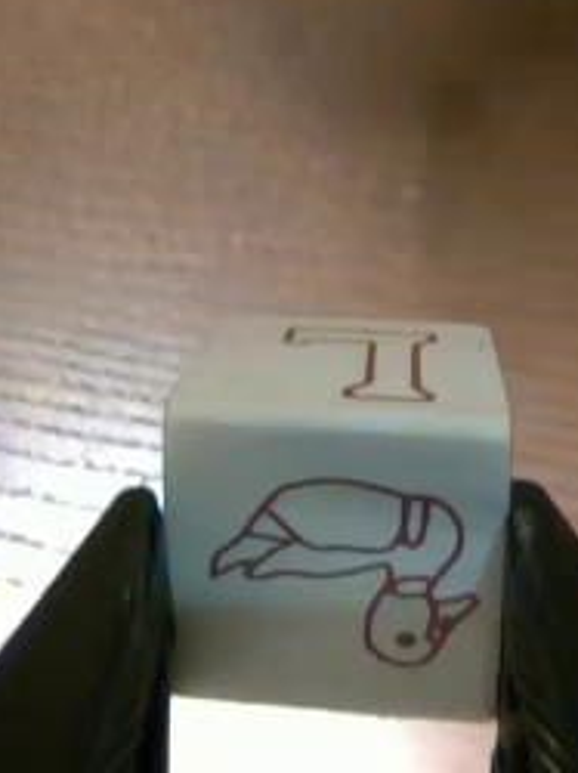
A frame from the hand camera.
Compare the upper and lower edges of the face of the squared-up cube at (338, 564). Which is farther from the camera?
Lower
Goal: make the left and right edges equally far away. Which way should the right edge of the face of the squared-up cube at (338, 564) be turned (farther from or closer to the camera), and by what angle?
Turn it 6° farther from the camera
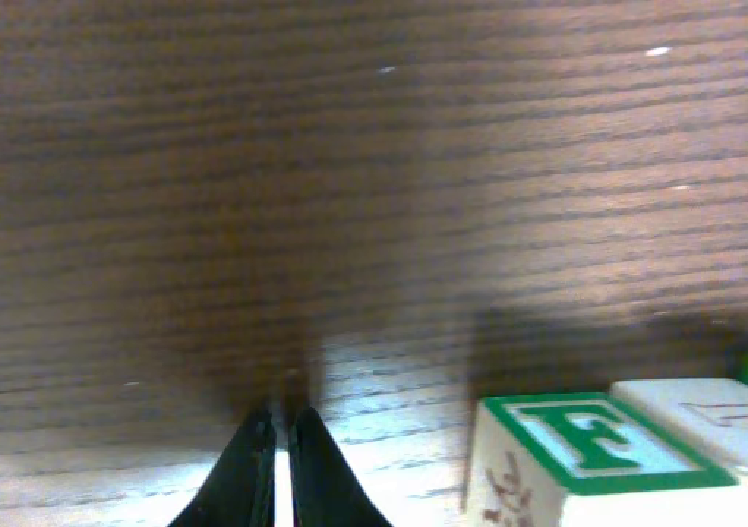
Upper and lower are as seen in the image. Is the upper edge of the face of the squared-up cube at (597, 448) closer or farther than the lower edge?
Farther
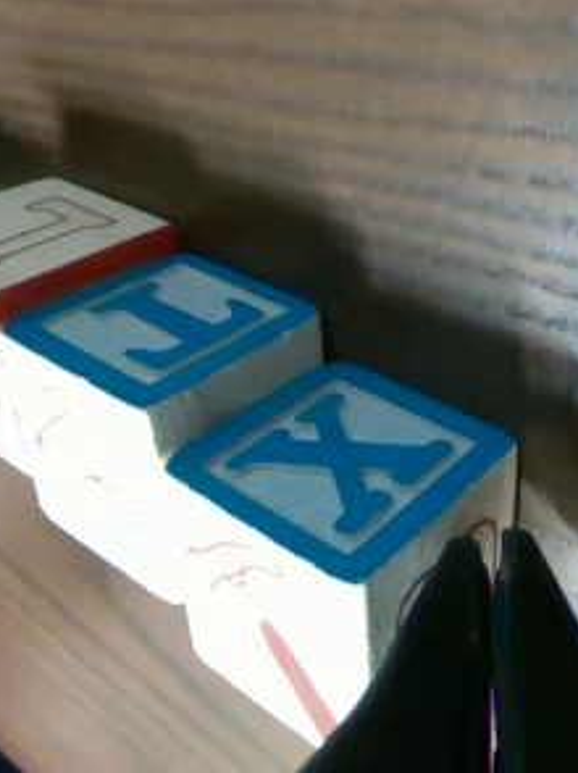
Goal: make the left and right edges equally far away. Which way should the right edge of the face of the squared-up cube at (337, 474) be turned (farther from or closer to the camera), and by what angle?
Turn it 2° farther from the camera
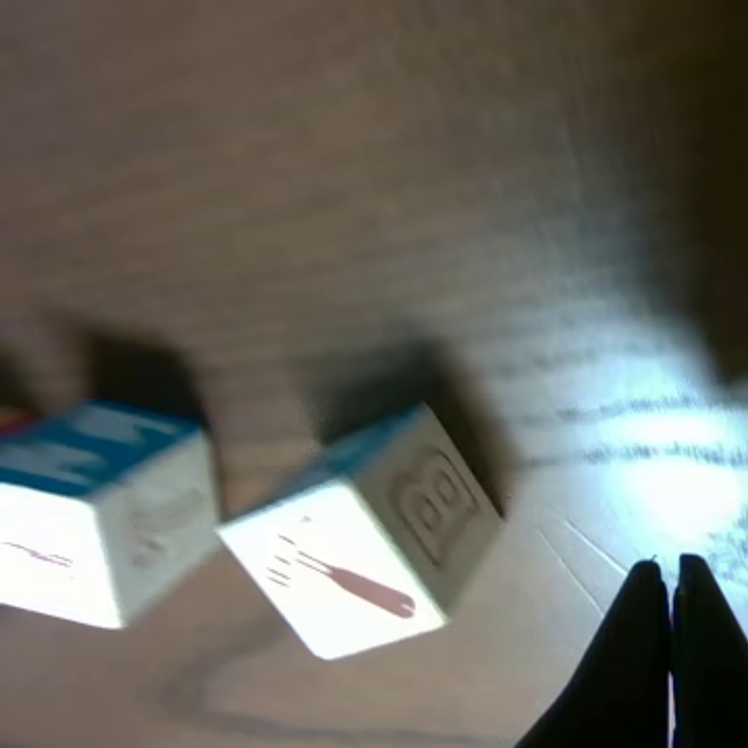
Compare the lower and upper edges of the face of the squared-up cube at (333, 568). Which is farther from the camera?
Lower
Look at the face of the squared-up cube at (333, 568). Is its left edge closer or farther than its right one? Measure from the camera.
Farther
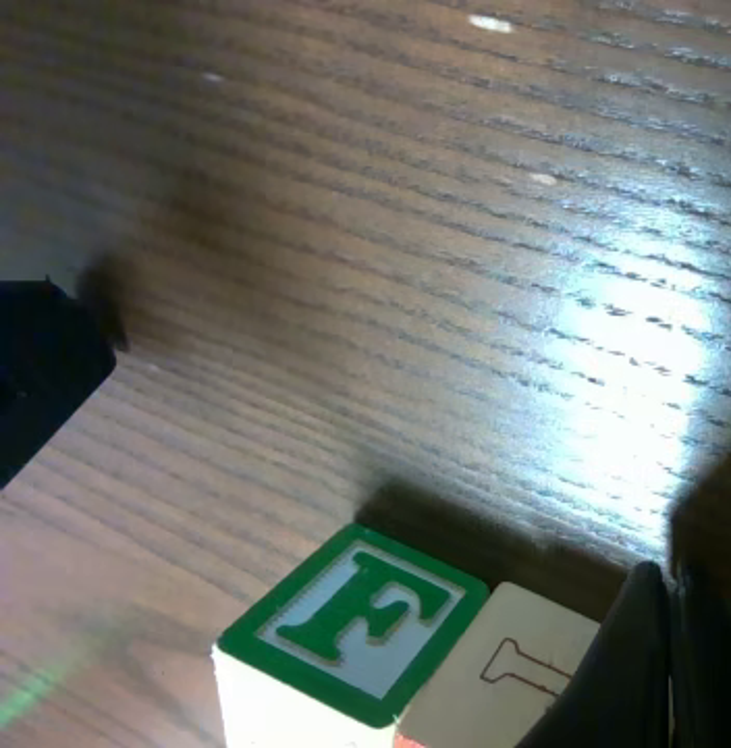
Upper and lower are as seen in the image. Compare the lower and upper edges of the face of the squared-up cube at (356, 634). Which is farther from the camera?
Upper
